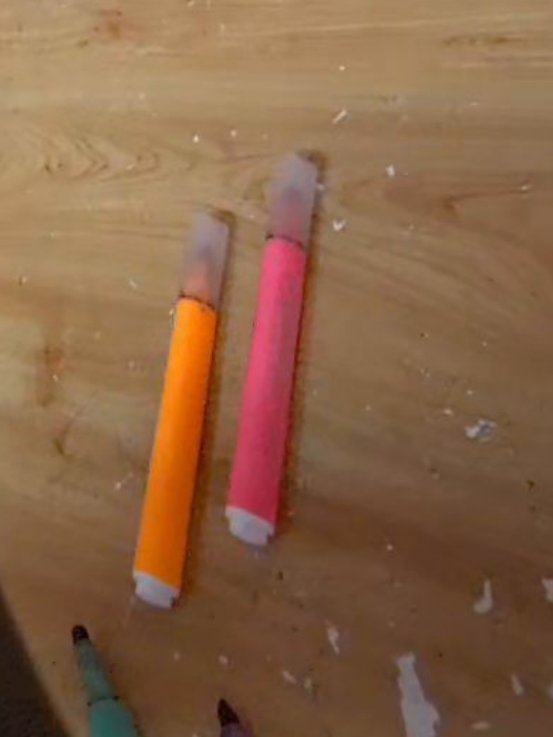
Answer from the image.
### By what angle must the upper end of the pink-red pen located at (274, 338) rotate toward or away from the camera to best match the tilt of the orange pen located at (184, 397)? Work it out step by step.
Ends: upper (297, 153); lower (250, 543)
Axis, lower to upper (right, down, forward): [0.20, -0.91, 0.36]
Other ends: upper (211, 213); lower (154, 605)
Other axis, lower to upper: [0.18, -0.92, 0.34]
Result: Turn it toward the camera by 1°.

